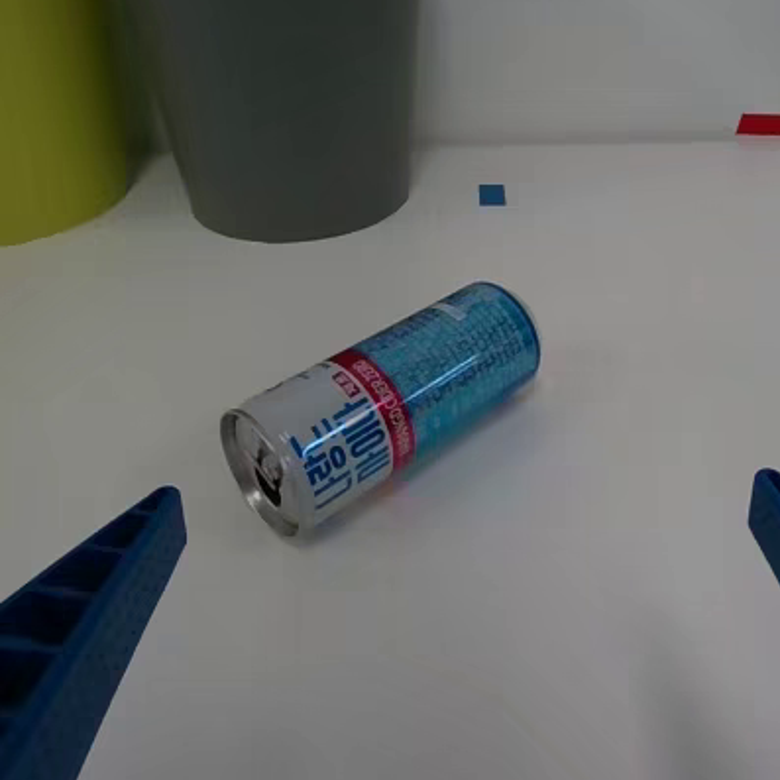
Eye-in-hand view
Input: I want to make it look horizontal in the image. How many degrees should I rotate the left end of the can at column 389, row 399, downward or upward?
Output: turn it up by 33°
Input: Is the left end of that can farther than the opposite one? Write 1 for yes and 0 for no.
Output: 0
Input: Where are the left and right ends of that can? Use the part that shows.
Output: column 242, row 493 and column 528, row 310
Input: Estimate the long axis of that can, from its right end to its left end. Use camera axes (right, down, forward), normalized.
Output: [-0.74, 0.46, -0.50]
